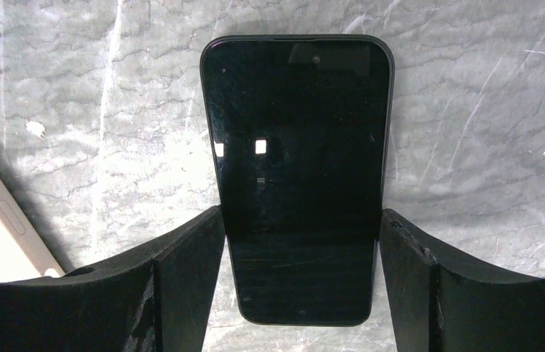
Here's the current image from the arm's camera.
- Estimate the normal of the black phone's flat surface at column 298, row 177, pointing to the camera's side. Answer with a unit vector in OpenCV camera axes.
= [-0.14, 0.42, -0.90]
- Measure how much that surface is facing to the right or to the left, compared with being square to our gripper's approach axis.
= left by 1°
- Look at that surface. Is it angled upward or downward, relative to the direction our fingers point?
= up
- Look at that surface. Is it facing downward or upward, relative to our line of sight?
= down
